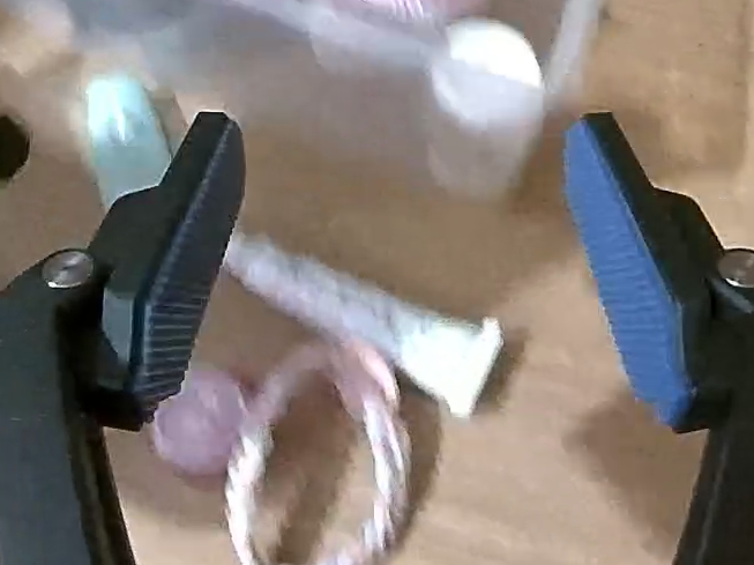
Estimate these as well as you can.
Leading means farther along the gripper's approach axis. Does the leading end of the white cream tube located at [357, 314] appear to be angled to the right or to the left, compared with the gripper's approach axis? left
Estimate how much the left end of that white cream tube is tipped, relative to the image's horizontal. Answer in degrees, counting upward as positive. 25
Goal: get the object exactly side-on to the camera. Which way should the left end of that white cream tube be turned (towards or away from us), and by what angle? turn it towards us by 7°
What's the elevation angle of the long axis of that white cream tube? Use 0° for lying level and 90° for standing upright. 3°
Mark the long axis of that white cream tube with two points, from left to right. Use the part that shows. [226, 247] and [492, 373]
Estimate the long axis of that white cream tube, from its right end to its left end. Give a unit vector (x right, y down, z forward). [-0.90, -0.43, 0.11]
